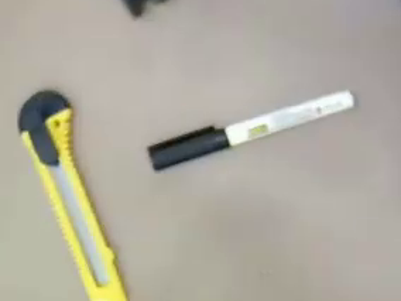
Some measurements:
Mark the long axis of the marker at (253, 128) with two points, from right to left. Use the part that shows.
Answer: (354, 100) and (151, 160)
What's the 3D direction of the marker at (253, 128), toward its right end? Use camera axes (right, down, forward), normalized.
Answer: x=0.95, y=-0.30, z=0.11
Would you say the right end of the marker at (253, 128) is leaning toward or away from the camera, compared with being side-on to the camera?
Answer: Away.
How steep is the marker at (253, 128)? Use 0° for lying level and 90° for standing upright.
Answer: 7 degrees.
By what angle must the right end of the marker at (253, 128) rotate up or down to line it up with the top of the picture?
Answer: Turn it down by 16 degrees.
